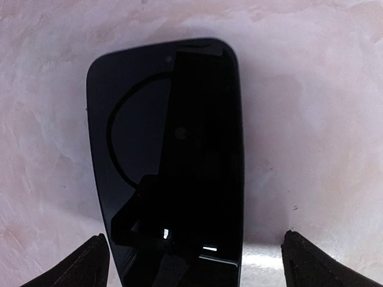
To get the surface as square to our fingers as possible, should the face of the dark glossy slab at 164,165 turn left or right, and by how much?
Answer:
Turn it right by 8°.
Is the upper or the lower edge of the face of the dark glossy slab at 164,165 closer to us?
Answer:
Upper.
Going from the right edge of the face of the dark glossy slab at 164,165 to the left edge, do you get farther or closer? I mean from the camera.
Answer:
Farther.
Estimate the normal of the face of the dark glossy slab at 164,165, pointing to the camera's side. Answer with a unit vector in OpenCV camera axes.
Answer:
(-0.14, 0.12, -0.98)
